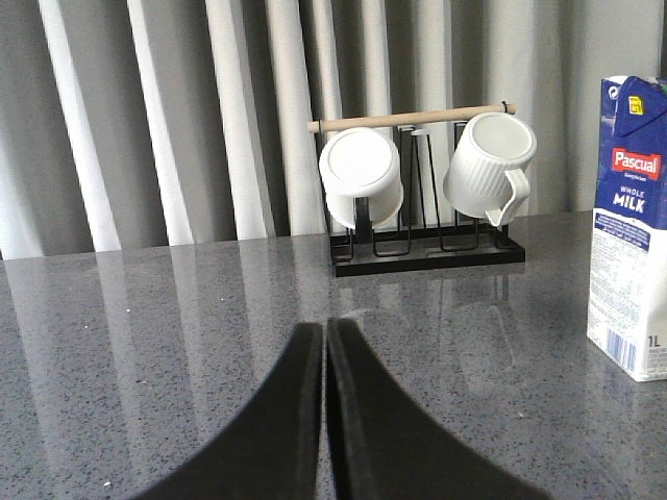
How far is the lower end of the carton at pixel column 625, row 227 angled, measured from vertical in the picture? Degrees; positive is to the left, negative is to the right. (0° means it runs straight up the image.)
1

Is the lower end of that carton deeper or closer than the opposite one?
Deeper

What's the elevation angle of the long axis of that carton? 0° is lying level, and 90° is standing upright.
85 degrees

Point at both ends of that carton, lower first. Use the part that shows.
column 622, row 378 and column 629, row 75

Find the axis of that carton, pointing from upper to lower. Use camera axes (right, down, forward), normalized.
(0.08, 0.97, 0.23)

